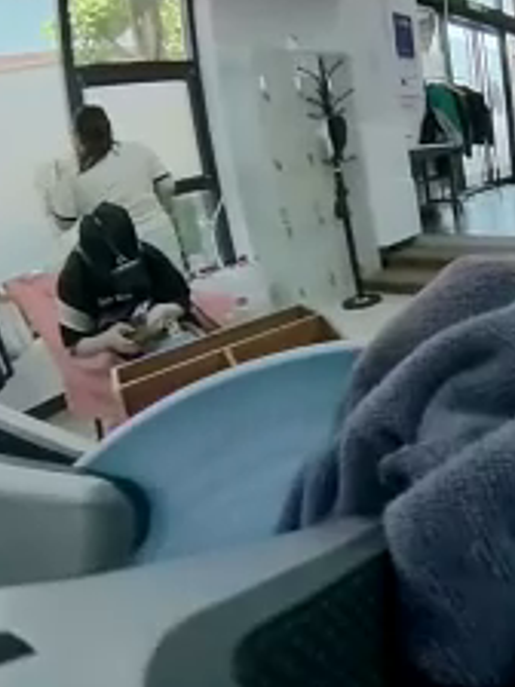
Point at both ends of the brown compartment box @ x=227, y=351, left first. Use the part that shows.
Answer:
x=117, y=389 and x=331, y=316
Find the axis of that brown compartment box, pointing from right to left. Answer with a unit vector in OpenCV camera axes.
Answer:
x=-0.94, y=0.32, z=-0.14
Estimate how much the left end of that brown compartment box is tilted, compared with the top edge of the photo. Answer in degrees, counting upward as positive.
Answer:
-19
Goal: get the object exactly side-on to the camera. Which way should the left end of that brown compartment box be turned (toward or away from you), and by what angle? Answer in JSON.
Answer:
{"turn": "away", "degrees": 5}
